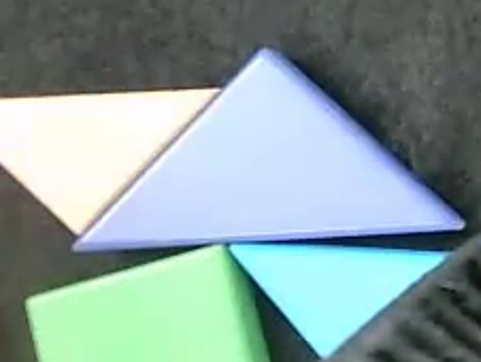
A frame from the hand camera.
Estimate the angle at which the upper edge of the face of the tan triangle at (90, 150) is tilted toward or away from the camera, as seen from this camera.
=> 2° away from the camera
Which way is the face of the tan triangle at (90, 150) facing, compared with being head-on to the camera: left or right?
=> Left
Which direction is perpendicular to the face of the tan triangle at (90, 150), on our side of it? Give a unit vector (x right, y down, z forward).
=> (-0.41, 0.00, -0.91)
